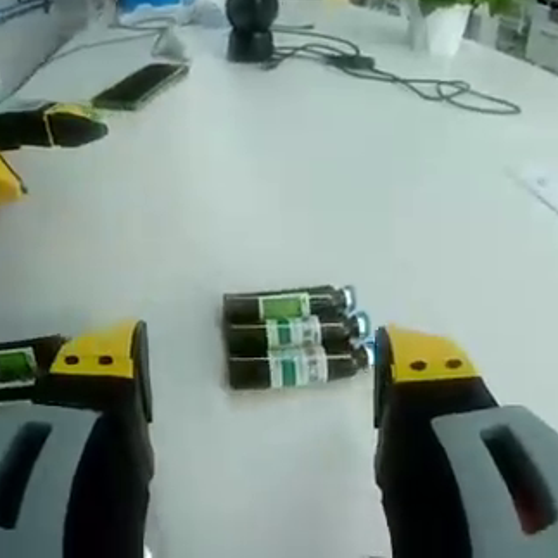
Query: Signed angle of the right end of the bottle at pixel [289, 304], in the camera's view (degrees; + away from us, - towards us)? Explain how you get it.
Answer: Ends: right [355, 296]; left [223, 308]
Axis, left to right (right, down, forward): [0.99, -0.08, 0.11]
Result: 8
